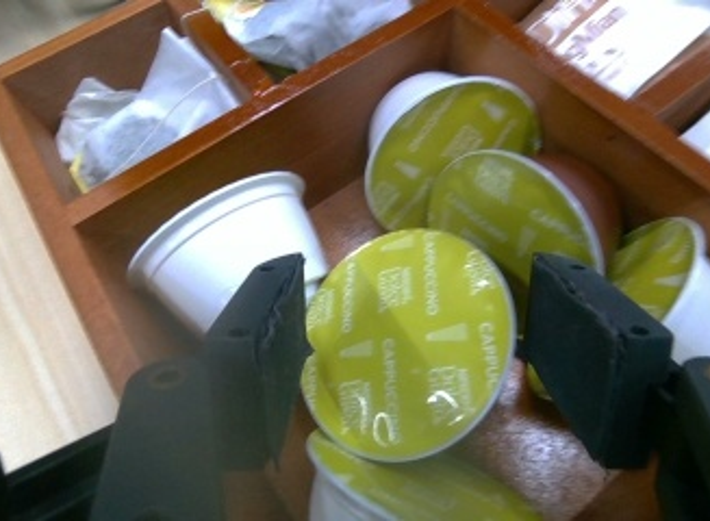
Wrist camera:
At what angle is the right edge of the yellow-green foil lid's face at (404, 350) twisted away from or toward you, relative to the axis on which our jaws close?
26 degrees toward
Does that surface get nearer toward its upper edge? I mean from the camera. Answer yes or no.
no
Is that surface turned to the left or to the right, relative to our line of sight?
left
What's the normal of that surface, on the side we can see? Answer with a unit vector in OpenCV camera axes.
(-0.47, -0.42, -0.78)
